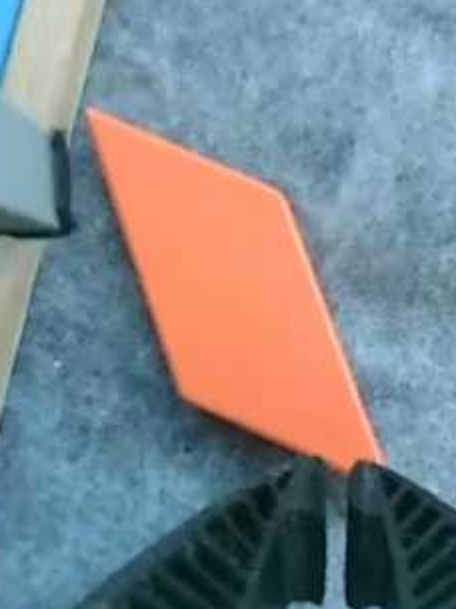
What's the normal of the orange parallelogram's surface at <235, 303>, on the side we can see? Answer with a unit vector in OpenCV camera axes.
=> [-0.09, -0.14, -0.99]
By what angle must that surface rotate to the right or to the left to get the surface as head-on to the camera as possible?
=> Turn it to the right by 5 deg.
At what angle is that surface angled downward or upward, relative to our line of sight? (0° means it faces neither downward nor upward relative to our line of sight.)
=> Upward by 8 deg.
